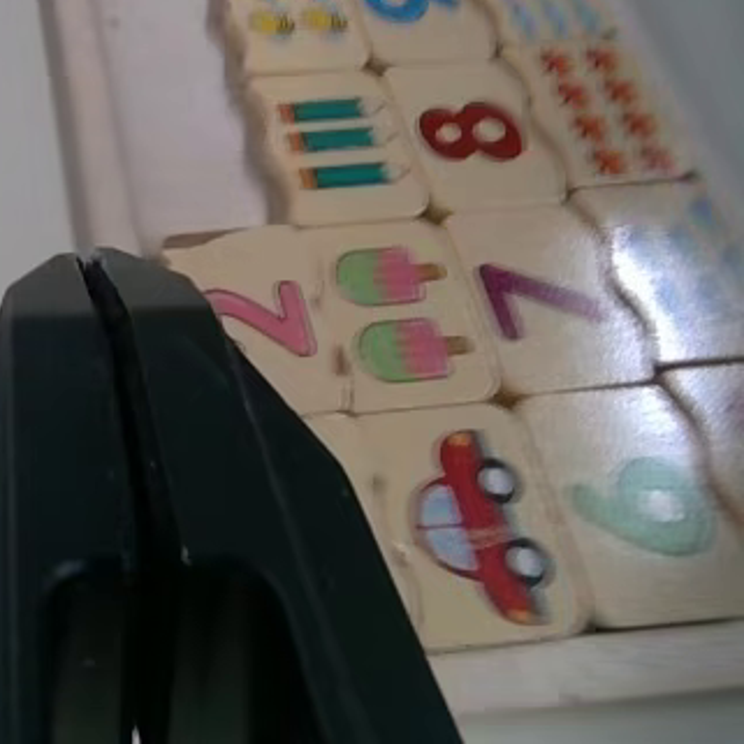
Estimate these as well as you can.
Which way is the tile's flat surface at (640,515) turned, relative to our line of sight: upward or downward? Up
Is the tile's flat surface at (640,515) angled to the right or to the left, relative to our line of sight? Right
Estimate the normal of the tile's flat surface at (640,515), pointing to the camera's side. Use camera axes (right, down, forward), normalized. (0.36, -0.32, -0.88)
